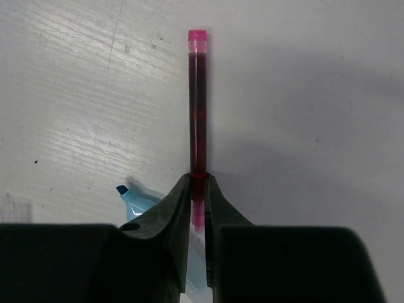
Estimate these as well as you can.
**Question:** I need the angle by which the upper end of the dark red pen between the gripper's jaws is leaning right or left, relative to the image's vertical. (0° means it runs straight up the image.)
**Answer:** 0 degrees

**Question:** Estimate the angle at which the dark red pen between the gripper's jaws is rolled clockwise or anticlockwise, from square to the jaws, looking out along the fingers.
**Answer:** Clockwise by 1 degree

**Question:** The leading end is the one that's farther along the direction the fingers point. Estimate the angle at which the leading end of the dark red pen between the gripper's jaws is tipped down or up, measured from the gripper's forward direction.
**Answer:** Up by 56 degrees

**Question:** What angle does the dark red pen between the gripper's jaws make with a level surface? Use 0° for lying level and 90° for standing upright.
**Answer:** 1 degree

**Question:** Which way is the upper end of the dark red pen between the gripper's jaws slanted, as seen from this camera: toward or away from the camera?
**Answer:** Toward

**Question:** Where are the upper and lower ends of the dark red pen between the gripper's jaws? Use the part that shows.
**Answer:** (198, 29) and (197, 231)

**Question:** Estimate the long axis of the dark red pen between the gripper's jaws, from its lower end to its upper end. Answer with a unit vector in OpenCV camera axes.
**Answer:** x=0.01, y=-0.96, z=-0.28

